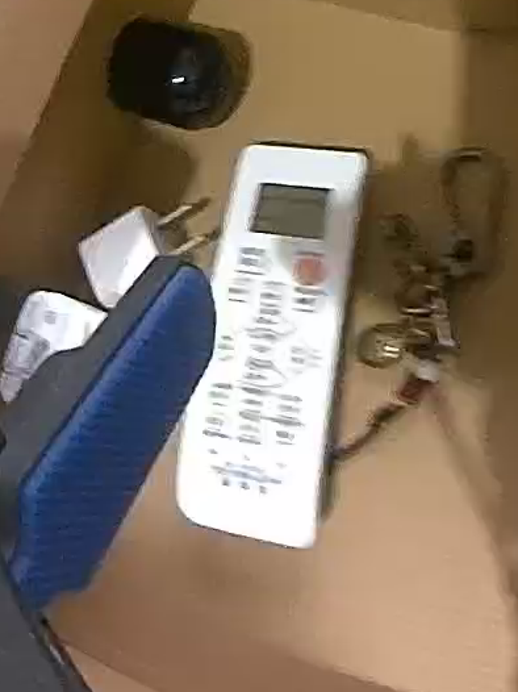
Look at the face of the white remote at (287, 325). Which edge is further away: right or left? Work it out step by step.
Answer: Normal (right, down, forward): [-0.38, -0.21, -0.90]
Result: The left edge
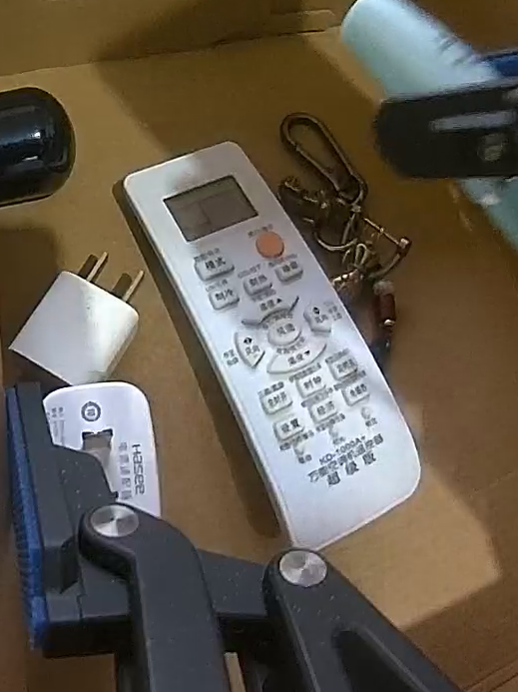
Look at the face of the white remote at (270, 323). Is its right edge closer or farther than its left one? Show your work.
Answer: Normal (right, down, forward): [0.21, -0.39, -0.90]
Result: Farther
